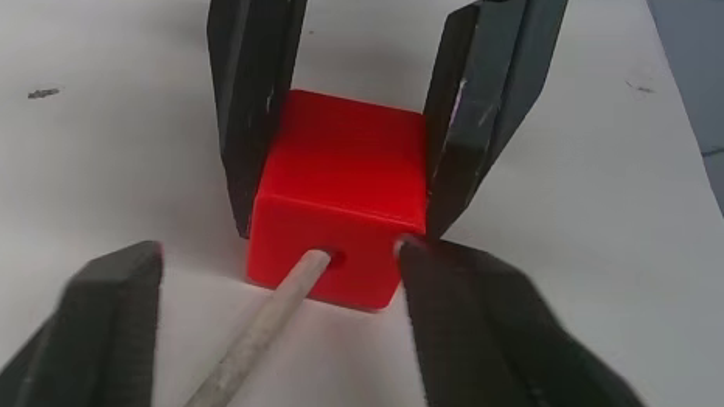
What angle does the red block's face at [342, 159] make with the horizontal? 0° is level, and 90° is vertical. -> 4°
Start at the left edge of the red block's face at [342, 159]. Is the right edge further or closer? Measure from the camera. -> further
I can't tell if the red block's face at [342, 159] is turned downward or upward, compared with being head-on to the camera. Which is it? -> up
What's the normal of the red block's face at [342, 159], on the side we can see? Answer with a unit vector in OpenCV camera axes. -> [0.22, -0.64, -0.74]
